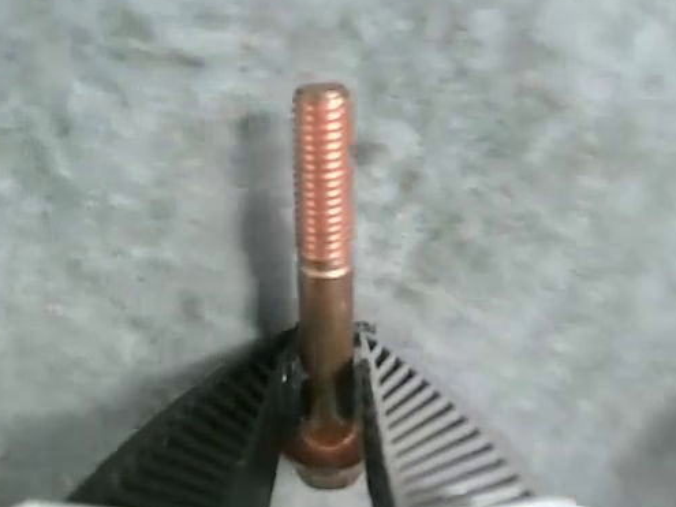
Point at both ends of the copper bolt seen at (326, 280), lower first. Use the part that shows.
(329, 487) and (322, 83)
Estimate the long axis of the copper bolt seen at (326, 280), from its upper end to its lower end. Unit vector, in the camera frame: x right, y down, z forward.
(0.01, 0.88, 0.48)
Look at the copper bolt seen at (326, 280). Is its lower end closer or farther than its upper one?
farther
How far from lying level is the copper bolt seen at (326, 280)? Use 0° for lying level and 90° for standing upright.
1 degree
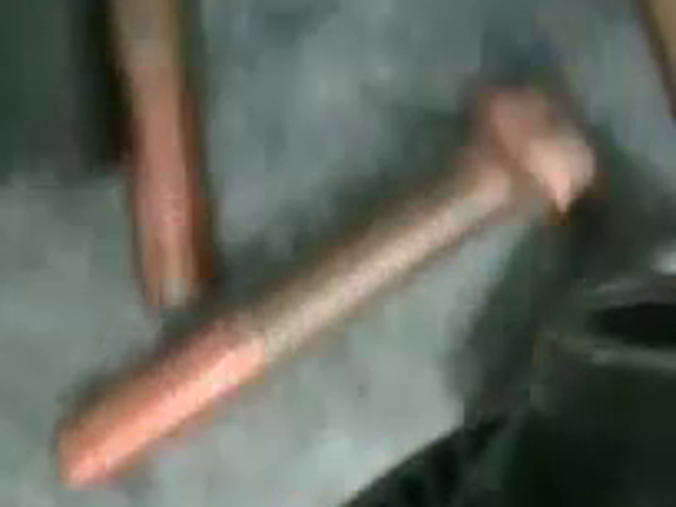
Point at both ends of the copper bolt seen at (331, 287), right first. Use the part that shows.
(577, 125) and (57, 468)
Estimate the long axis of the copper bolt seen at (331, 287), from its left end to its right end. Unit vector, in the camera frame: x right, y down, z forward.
(0.80, -0.55, -0.24)
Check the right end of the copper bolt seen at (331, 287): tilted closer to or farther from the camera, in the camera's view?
closer
